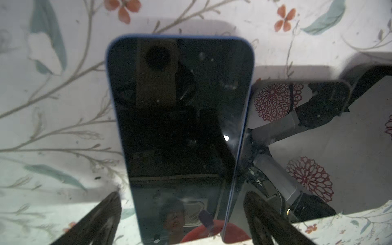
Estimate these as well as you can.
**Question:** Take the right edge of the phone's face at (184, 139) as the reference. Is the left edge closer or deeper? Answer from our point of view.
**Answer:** Closer

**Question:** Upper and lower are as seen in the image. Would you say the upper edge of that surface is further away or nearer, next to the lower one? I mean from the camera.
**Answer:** Nearer

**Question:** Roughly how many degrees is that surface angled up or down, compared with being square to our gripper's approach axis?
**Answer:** Up by 5°

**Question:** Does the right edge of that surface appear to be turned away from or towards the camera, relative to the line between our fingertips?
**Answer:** Away from the camera

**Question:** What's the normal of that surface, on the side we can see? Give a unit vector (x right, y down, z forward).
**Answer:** (0.21, 0.37, -0.90)

